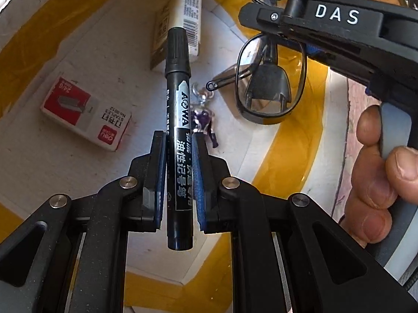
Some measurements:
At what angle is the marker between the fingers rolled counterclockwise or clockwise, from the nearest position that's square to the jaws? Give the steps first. Ends: upper (177, 27); lower (181, 250)
Axis, lower to upper (right, down, forward): x=-0.05, y=-1.00, z=0.08
Fingers: x=-0.14, y=-0.57, z=0.81
Result: Counterclockwise by 1°.
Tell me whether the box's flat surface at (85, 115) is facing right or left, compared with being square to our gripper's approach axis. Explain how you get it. Normal (right, down, forward): x=0.58, y=0.00, z=-0.82
Fingers: x=-0.14, y=-0.57, z=0.81
Result: Right.
